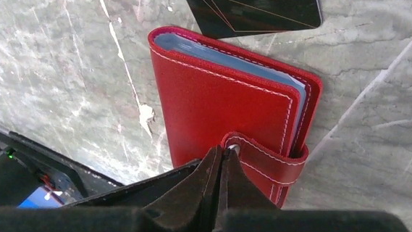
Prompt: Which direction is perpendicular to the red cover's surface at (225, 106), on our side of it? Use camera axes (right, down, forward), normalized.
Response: [-0.51, 0.64, -0.58]

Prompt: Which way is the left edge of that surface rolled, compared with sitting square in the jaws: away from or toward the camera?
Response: Away.

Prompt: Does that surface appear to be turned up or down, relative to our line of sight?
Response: Down.

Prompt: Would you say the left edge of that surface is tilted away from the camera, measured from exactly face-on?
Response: Yes.

